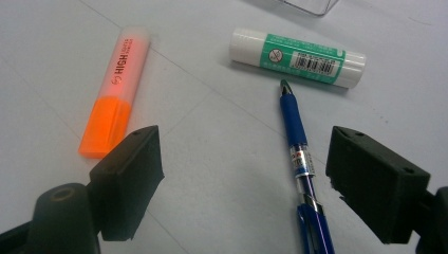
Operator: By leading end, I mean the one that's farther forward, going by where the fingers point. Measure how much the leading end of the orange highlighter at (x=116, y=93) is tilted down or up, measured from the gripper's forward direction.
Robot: 45° up
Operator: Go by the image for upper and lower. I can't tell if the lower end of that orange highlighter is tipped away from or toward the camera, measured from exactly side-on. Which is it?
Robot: toward
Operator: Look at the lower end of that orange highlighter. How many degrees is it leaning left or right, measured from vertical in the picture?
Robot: 18° left
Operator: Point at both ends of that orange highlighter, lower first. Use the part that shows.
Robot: (x=95, y=159) and (x=138, y=27)
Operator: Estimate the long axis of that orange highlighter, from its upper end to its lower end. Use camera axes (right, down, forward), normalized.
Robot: (-0.05, 0.88, -0.47)
